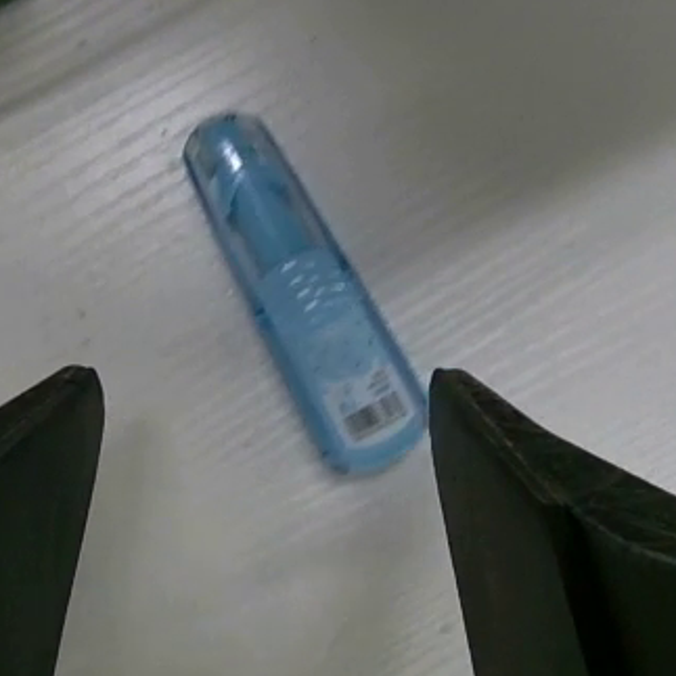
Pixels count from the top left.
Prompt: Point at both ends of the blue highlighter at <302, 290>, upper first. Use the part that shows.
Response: <214, 115> and <389, 464>

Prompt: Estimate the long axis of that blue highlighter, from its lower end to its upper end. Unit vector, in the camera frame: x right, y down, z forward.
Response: (-0.45, -0.89, 0.02)

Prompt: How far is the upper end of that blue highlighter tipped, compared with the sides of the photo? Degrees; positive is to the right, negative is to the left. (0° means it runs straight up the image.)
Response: -27

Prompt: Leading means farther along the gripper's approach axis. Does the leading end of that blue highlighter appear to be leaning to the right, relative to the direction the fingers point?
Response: Nope.

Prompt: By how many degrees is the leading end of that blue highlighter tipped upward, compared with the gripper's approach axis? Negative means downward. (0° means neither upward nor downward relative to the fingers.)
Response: 33

